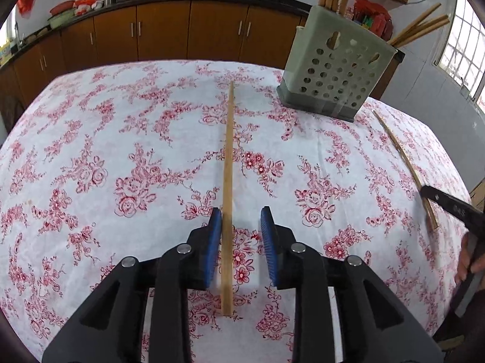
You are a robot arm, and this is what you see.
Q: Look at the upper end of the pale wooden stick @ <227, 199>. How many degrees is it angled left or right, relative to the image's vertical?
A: right by 1°
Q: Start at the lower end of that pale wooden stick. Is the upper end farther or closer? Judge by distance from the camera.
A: farther
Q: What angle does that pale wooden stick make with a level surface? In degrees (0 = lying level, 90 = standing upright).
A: 0°
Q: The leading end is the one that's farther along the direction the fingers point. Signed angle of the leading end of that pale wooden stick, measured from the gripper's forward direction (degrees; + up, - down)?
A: 36
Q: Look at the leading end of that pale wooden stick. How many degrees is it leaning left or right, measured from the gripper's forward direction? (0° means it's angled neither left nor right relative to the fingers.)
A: left by 1°
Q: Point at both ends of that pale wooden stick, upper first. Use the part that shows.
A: <231, 81> and <227, 315>
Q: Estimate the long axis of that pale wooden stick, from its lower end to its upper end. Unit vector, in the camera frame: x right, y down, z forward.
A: [-0.02, -0.83, 0.55]
